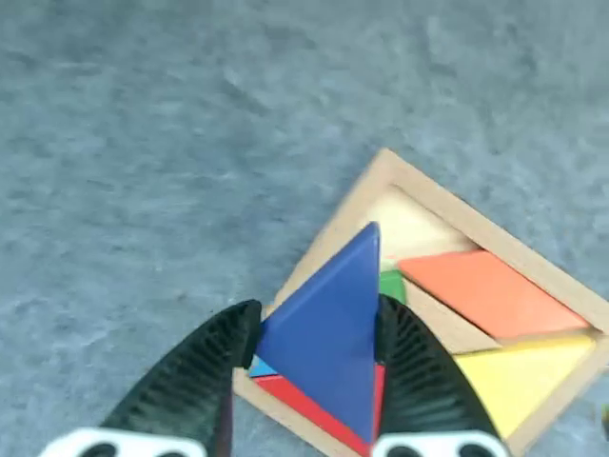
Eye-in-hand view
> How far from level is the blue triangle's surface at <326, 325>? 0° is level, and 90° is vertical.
11°
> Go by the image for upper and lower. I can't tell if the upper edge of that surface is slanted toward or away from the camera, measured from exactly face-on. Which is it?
Toward the camera
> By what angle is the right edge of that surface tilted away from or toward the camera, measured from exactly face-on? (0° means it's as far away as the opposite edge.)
5° away from the camera
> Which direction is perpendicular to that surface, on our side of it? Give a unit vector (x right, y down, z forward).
(0.02, 0.24, -0.97)
